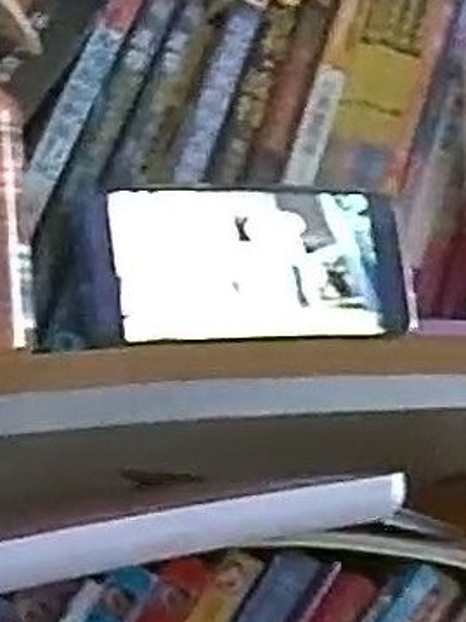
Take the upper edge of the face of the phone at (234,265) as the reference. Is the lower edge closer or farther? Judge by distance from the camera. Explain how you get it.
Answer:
Normal (right, down, forward): x=0.37, y=-0.25, z=-0.90
Result: closer
